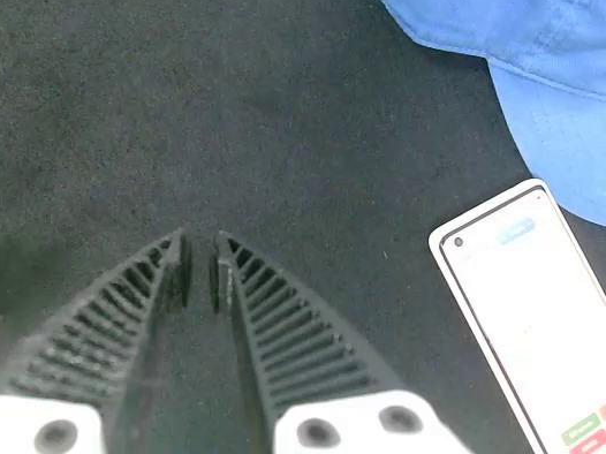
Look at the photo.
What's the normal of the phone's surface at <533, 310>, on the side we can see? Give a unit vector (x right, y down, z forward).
[0.22, 0.00, -0.98]
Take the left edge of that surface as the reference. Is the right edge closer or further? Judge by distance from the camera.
further
